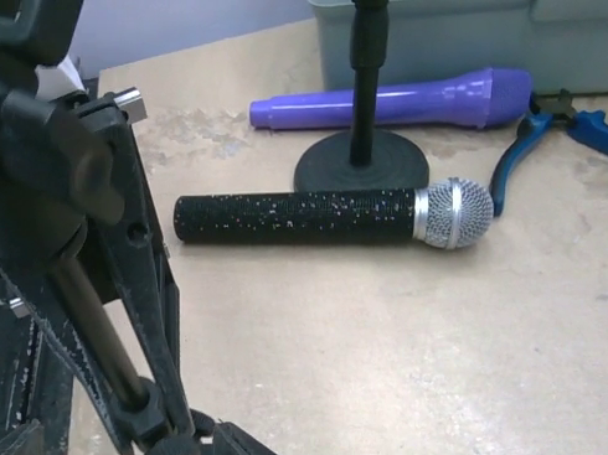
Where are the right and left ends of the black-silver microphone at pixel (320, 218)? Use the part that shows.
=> (492, 213) and (174, 222)
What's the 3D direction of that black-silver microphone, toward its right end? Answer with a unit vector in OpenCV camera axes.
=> [0.99, 0.00, -0.11]
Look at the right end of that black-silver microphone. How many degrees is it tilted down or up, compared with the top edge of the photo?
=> 1 degree up.
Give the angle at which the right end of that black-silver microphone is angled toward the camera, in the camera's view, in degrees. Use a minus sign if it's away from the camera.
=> 5
